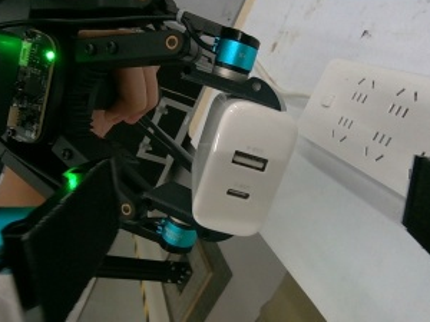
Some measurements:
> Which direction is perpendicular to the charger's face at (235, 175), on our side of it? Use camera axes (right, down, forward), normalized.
(0.01, 0.27, -0.96)
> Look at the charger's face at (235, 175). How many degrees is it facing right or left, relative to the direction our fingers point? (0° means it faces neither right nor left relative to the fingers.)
right by 3 degrees
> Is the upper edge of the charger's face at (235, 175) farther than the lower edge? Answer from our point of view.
no
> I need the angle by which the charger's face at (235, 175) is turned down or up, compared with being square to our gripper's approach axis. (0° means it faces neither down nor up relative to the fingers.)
up by 4 degrees
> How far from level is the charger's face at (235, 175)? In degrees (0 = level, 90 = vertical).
68 degrees
